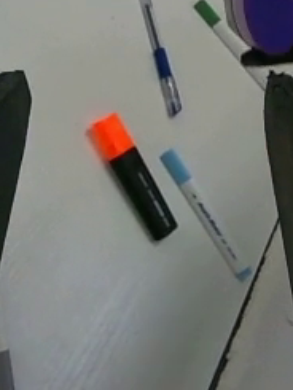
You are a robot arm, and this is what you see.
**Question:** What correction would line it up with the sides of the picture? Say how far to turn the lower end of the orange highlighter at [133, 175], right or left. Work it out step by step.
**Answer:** Ends: lower [167, 234]; upper [101, 118]
Result: turn it left by 30°

